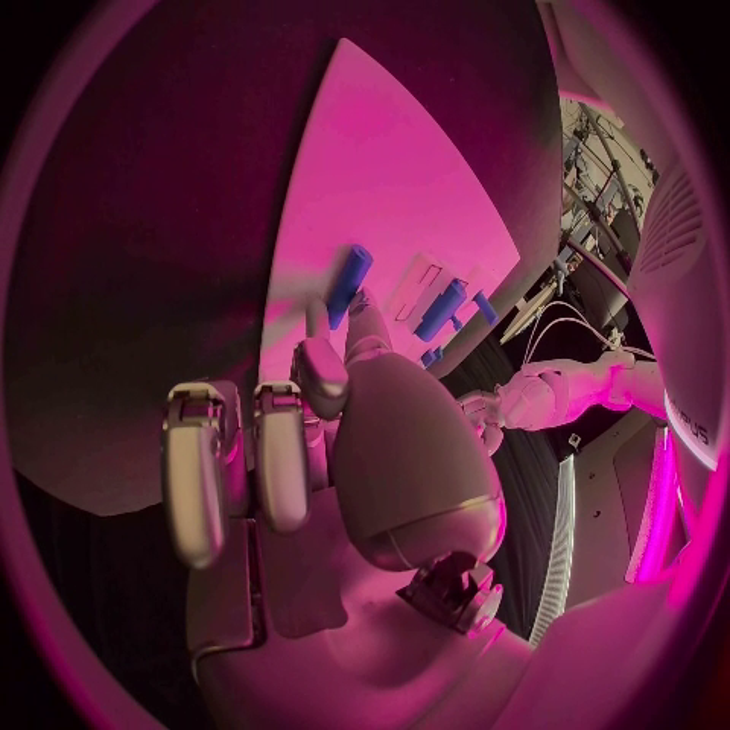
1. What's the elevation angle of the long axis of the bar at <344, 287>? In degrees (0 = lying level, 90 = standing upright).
1 deg
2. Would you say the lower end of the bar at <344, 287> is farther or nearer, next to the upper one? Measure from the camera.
farther
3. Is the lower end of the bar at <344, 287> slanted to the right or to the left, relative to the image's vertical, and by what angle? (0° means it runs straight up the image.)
24 deg to the left
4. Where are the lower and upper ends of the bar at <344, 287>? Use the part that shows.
<328, 326> and <362, 247>
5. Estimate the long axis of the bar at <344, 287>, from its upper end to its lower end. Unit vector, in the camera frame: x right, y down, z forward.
[-0.46, 0.55, 0.69]
